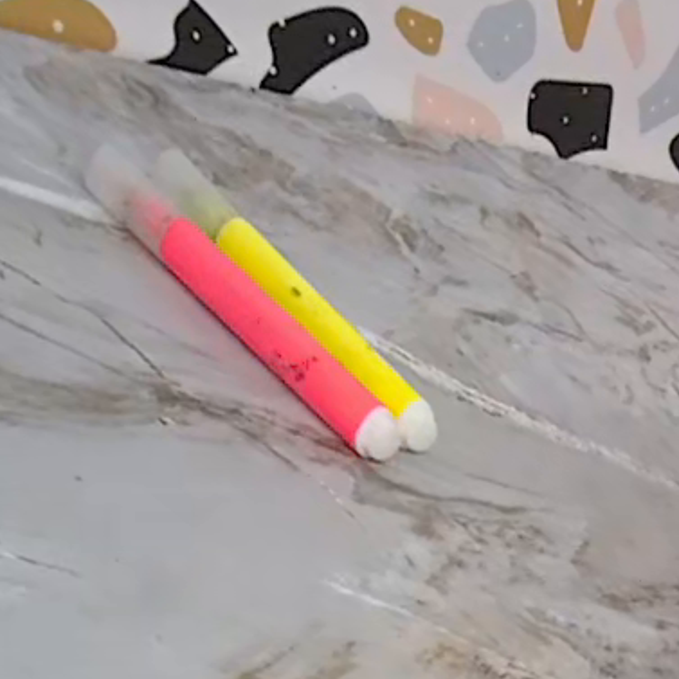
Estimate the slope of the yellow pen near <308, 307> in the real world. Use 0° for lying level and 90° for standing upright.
2 deg.
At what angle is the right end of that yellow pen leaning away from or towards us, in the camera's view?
Towards us by 47 deg.
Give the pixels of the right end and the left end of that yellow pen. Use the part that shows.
<438, 436> and <156, 158>
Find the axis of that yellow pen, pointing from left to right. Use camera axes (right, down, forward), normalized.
(0.54, 0.46, -0.70)
